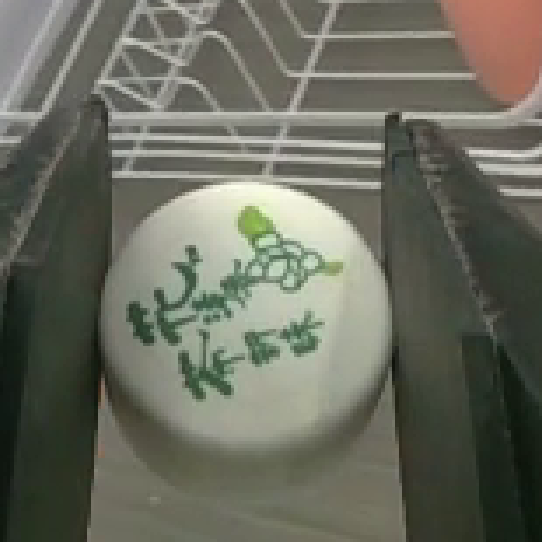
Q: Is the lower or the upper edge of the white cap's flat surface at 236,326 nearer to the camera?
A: Lower.
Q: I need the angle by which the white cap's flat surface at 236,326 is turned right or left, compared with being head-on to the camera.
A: 1 degree right.
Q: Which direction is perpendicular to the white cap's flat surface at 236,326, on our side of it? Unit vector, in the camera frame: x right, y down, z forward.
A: [0.03, -0.46, -0.88]
